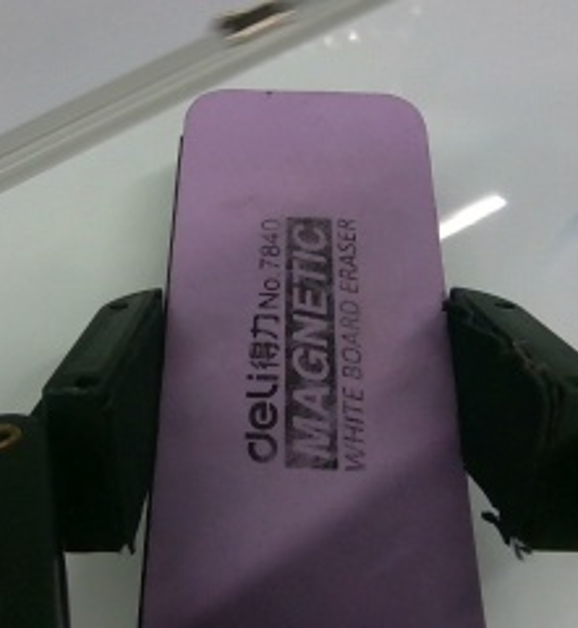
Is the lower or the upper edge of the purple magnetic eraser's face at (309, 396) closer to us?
The lower edge.
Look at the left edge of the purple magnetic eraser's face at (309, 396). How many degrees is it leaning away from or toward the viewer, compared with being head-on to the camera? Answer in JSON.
{"direction": "toward", "degrees": 6}
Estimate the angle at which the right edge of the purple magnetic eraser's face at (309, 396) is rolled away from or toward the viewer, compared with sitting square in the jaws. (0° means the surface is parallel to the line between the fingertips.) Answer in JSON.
{"direction": "none", "degrees": 0}
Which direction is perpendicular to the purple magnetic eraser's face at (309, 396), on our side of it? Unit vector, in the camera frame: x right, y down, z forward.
(0.06, -0.37, -0.93)
